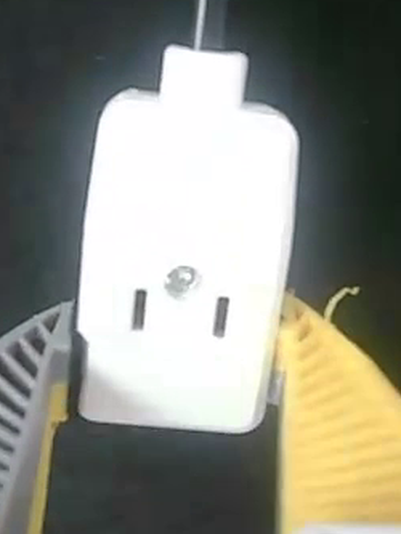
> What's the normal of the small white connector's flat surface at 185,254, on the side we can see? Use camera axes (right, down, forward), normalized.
(0.06, 0.22, -0.97)
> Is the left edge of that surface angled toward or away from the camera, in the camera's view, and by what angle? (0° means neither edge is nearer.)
Toward by 2 degrees.
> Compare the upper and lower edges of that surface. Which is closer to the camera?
Upper.
